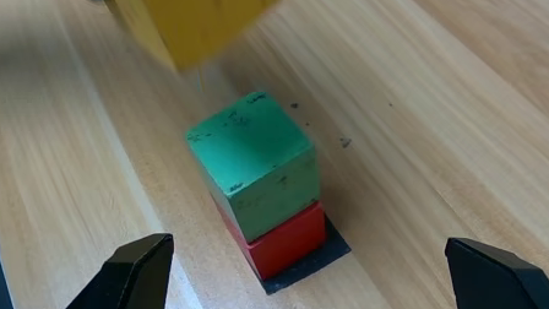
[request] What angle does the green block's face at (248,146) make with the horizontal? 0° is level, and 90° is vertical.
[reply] 1°
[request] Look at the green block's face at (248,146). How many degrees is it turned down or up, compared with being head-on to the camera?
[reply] up by 39°
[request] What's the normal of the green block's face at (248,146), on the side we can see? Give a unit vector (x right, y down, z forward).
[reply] x=-0.15, y=-0.60, z=-0.79
